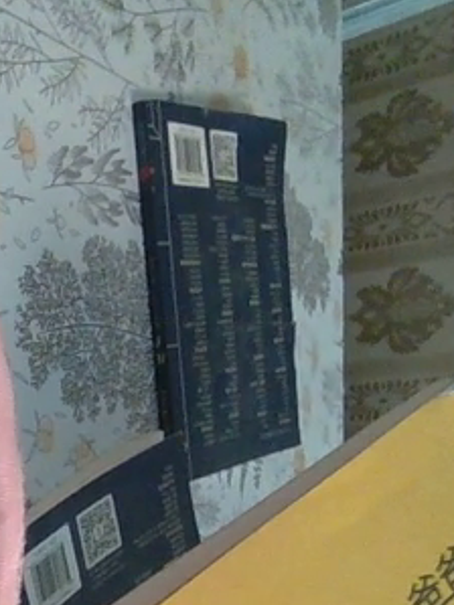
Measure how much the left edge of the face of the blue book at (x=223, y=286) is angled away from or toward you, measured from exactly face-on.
61° toward
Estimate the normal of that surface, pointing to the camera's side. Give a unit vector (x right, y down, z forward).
(0.87, -0.12, -0.48)
